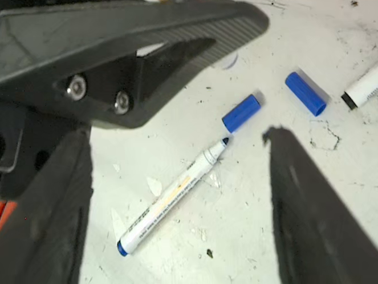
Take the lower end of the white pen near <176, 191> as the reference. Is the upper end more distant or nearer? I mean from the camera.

nearer

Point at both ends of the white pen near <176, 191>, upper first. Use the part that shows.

<228, 138> and <118, 250>

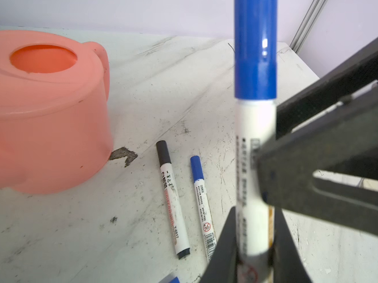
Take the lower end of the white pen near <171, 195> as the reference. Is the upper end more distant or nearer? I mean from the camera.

more distant

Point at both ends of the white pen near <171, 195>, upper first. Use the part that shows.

<160, 140> and <184, 257>

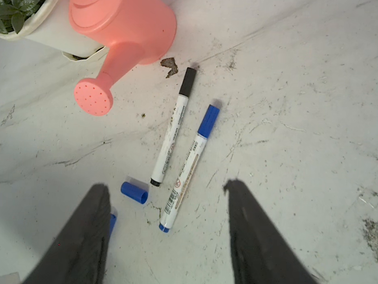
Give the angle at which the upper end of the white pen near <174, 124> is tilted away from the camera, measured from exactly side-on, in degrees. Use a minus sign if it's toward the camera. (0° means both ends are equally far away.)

-3

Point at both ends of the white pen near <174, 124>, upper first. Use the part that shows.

<192, 68> and <155, 185>

